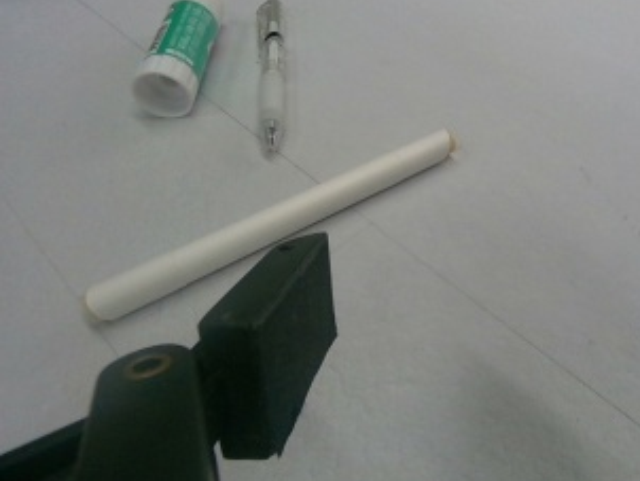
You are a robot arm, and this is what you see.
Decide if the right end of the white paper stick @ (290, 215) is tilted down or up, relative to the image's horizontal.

Up

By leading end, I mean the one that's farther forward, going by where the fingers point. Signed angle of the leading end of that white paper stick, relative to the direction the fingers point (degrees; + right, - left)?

56

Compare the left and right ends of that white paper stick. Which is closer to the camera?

Left

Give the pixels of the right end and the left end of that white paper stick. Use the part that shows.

(453, 140) and (89, 309)

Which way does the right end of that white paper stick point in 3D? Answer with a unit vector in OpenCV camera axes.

(0.87, -0.45, 0.18)

